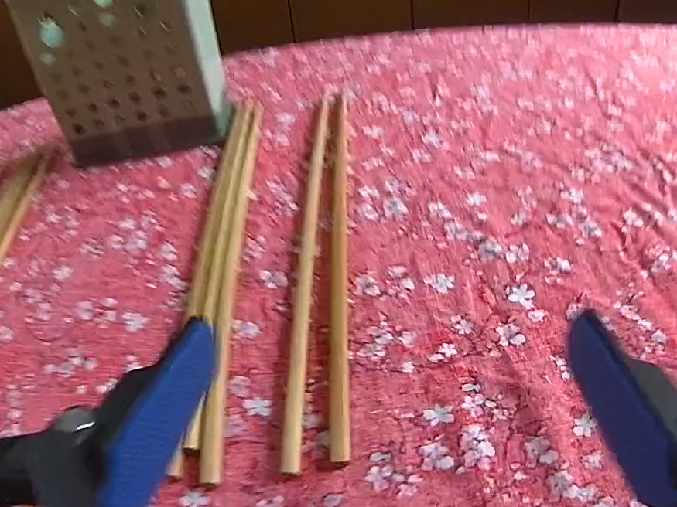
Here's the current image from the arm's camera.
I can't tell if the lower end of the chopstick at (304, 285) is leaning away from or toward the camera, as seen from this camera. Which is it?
Toward
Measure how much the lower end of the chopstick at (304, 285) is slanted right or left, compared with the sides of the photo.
5 deg left
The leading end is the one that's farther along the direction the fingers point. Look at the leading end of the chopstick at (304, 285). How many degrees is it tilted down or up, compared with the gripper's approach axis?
24 deg up
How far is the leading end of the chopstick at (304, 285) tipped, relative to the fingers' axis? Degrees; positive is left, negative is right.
3
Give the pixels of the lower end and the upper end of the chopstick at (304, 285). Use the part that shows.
(291, 474) and (325, 95)
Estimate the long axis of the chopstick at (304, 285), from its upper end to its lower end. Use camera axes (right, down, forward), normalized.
[-0.03, 0.73, -0.68]
